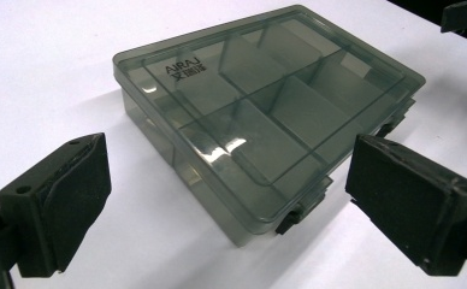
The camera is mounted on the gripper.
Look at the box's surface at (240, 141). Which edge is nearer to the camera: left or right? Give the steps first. Normal (right, down, forward): (0.23, -0.64, -0.74)
Result: left
